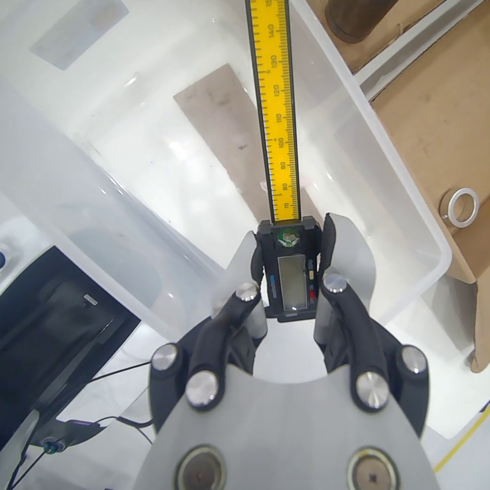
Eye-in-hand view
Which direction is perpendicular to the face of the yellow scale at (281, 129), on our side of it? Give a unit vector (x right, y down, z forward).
(-0.09, 0.47, -0.88)
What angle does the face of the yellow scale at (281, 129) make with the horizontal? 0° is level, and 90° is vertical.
16°
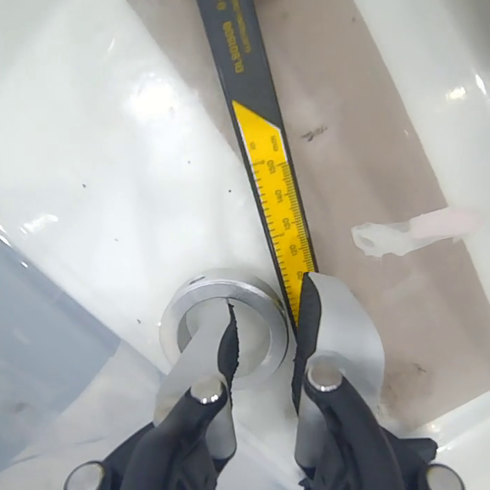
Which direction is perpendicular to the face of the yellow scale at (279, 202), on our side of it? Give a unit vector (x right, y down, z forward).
(0.08, 0.16, -0.98)
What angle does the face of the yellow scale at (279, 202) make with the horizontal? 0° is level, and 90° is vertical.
7°
